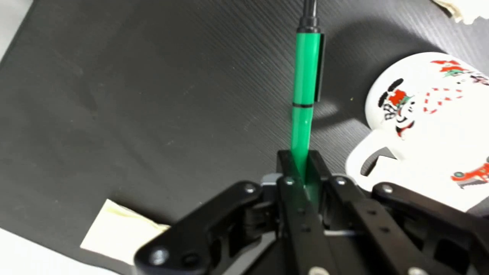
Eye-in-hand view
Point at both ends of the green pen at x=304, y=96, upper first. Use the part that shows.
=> x=312, y=0 and x=297, y=182
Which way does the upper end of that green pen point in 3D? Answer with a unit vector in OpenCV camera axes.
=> (-0.01, -0.91, -0.41)
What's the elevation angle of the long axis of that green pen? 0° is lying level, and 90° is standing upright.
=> 11°
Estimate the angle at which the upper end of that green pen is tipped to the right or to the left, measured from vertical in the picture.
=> 5° right
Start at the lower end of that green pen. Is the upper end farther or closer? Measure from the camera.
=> Closer
